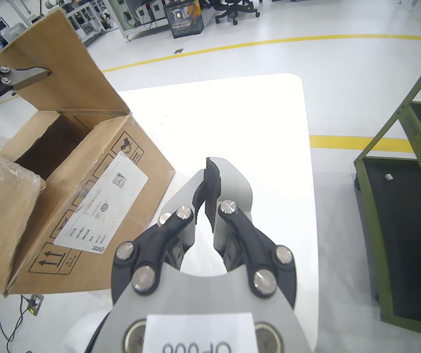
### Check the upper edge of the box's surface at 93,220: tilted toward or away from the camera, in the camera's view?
Toward the camera.

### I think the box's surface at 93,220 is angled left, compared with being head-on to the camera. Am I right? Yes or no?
No.

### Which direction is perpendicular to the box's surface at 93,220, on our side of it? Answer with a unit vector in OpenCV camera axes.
x=0.91, y=0.19, z=-0.38

